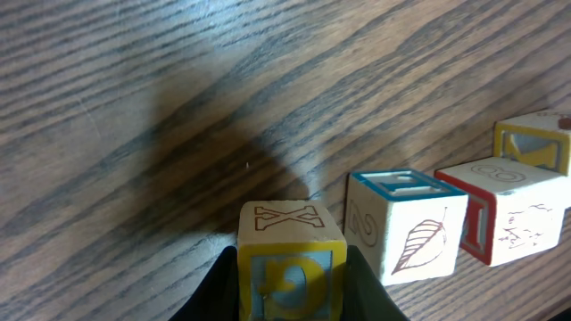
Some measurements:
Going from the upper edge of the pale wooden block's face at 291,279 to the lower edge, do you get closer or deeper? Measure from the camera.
deeper
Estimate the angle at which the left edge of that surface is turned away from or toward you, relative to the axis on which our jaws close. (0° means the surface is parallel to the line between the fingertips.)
toward by 5 deg
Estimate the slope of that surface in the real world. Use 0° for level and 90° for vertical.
13 deg
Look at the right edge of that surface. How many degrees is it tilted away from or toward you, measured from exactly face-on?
away by 6 deg
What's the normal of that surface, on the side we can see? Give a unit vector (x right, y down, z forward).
x=0.08, y=0.10, z=-0.99
